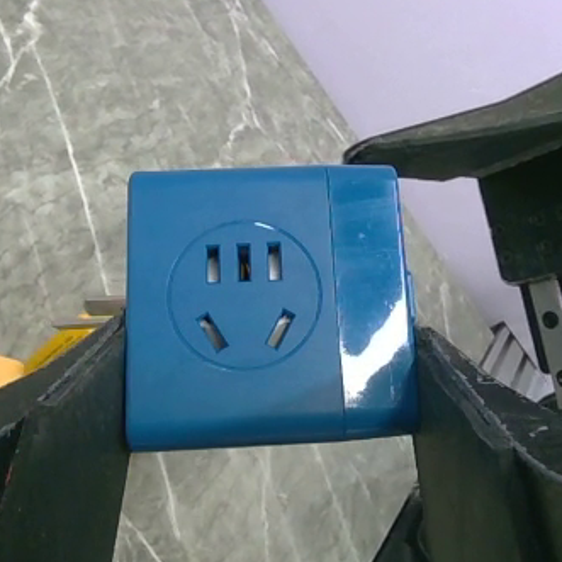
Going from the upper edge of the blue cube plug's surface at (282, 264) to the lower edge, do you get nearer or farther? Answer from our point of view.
Nearer
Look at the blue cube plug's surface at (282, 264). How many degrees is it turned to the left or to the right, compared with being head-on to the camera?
Right by 1°
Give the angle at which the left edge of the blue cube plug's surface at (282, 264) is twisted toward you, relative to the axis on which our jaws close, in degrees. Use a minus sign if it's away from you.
3
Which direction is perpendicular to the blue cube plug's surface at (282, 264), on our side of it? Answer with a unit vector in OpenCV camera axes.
x=0.01, y=-0.25, z=-0.97
